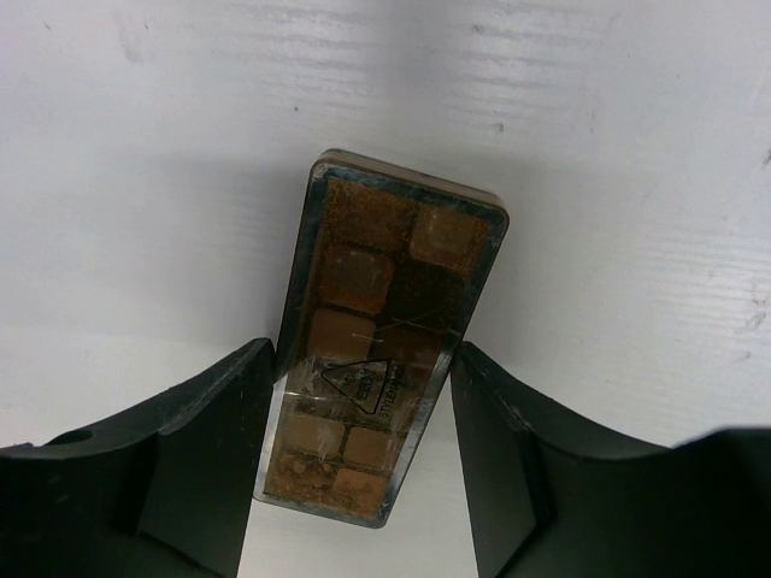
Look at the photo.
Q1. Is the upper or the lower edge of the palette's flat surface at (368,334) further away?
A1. lower

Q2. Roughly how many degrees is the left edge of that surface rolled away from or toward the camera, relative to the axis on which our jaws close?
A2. away by 2°

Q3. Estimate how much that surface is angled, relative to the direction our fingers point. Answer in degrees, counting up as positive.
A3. 25

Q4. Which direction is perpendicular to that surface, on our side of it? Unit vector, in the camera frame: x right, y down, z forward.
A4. [-0.02, 0.42, -0.91]

